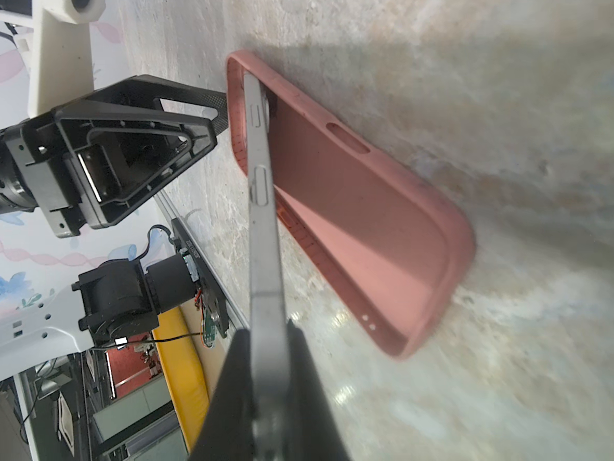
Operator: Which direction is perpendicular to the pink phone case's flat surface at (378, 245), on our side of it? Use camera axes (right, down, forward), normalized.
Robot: x=-0.79, y=0.41, z=-0.45
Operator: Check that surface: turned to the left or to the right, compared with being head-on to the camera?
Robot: left
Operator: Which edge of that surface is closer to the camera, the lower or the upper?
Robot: upper
